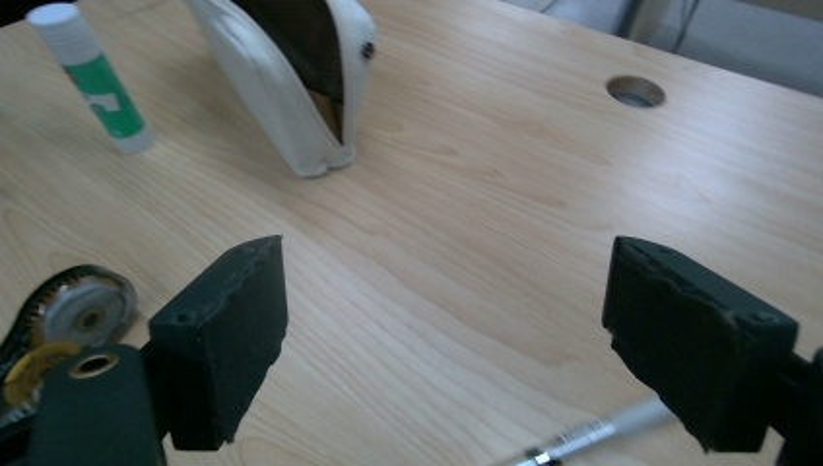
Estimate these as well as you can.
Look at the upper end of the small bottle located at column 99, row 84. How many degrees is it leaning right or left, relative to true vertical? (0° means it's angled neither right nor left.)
1° right

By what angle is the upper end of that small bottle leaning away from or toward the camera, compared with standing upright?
0°

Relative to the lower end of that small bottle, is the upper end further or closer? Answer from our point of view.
closer

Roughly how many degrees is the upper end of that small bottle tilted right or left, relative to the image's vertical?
32° left

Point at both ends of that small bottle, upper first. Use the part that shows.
column 49, row 4 and column 140, row 151

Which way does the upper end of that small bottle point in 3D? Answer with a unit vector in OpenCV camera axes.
(0.03, -0.62, -0.78)

